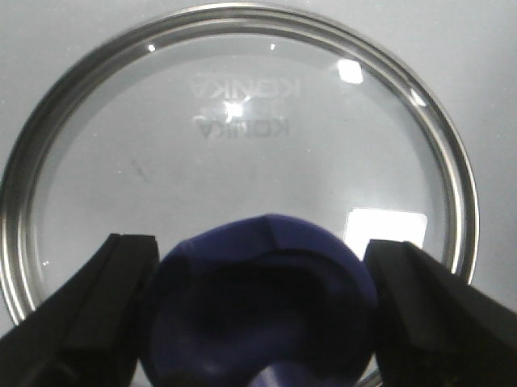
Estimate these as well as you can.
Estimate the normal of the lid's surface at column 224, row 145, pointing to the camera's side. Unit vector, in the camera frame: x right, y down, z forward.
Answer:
[0.09, 0.23, -0.97]
